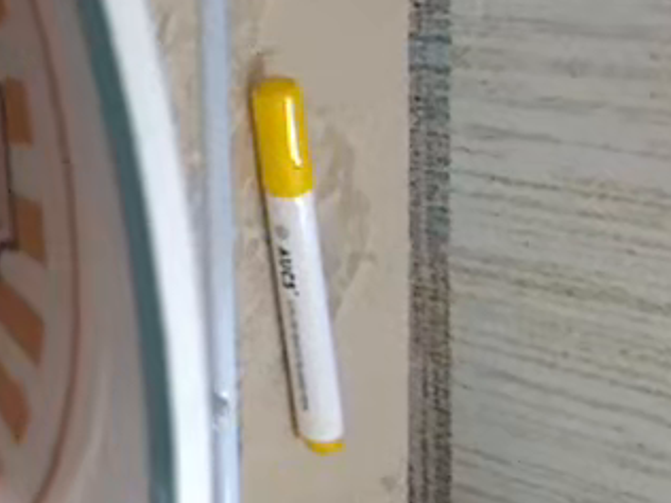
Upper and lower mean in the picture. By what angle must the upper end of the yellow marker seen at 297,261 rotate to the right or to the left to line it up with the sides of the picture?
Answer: turn it right by 7 degrees
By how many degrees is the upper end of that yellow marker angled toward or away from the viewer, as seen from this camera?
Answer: toward by 34 degrees
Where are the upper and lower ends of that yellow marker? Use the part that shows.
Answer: 273,76 and 322,453
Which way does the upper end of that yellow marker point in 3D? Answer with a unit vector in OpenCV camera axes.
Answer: (-0.08, -0.83, -0.55)
